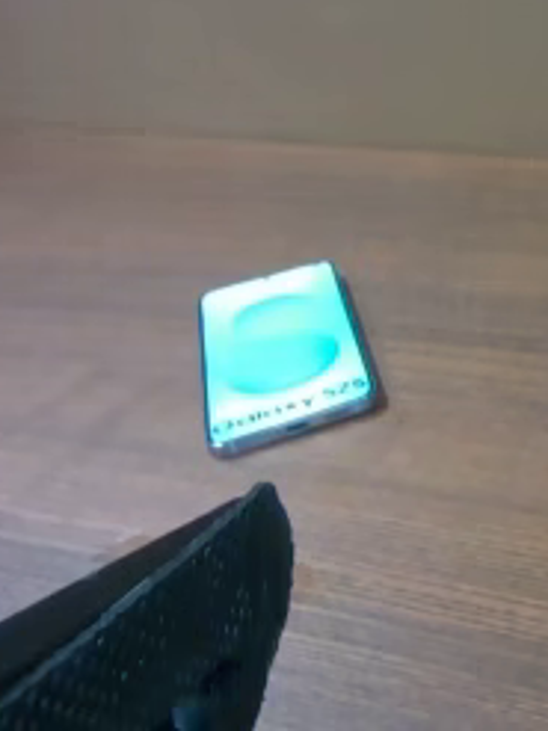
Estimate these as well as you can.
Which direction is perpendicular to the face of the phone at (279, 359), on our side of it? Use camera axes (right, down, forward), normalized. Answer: (-0.29, -0.82, -0.50)
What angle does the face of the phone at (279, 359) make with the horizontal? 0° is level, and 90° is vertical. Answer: 3°
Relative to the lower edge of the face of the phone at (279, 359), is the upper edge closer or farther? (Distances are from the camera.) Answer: farther
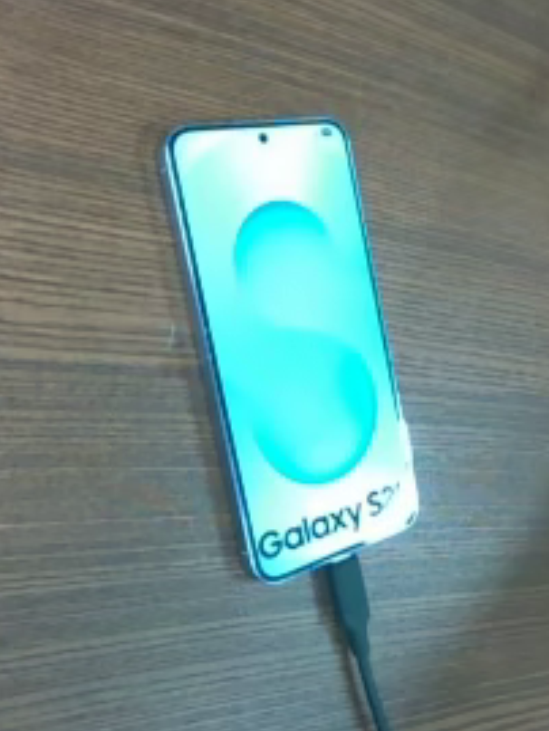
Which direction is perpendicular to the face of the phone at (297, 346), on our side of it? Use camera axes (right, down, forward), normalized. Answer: (0.51, -0.04, -0.86)
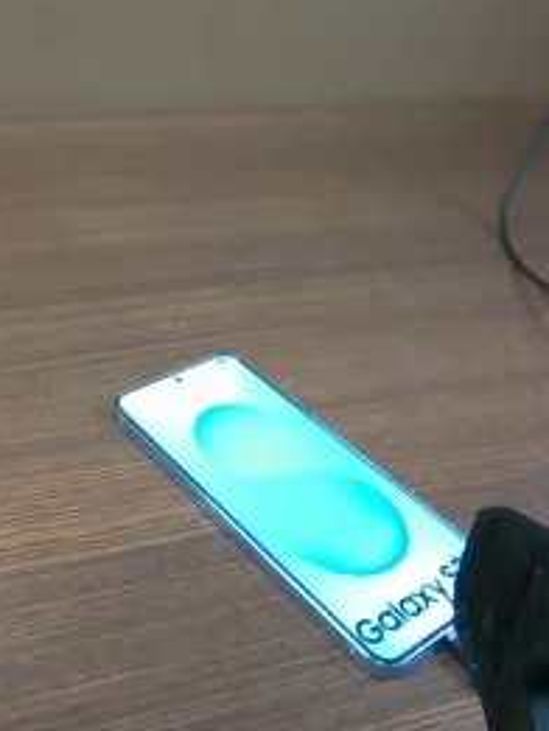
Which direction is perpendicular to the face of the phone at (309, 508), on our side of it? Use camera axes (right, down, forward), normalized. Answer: (0.18, -0.78, -0.60)
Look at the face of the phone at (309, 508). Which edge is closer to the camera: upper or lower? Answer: the lower edge
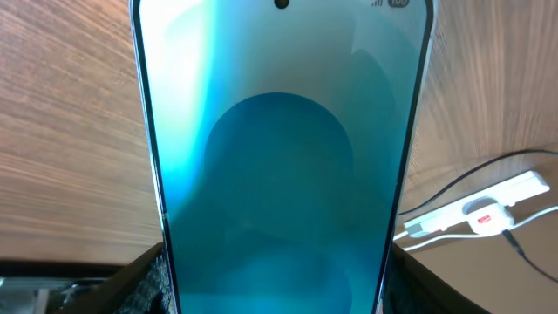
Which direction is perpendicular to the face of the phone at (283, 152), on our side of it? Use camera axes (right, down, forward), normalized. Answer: (0.01, 0.32, -0.95)
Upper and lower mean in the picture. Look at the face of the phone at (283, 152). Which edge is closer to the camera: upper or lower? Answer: the upper edge
